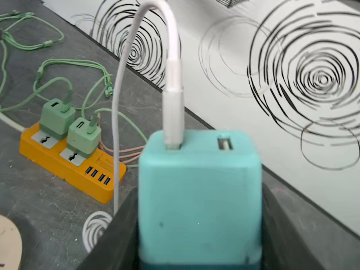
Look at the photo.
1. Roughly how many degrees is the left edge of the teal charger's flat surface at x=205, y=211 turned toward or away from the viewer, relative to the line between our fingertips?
2 degrees away.
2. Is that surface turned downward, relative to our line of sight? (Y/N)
Y
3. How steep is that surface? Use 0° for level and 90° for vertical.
65 degrees.
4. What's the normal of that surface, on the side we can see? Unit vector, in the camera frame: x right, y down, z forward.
(-0.09, 0.26, -0.96)
